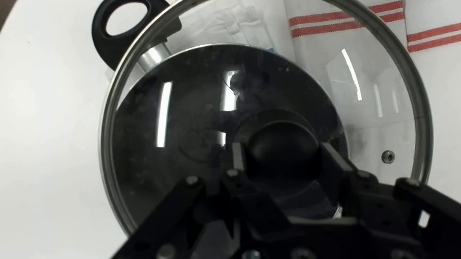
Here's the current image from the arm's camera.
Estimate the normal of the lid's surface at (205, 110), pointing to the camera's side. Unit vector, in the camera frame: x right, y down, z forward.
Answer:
[0.02, 0.06, -1.00]
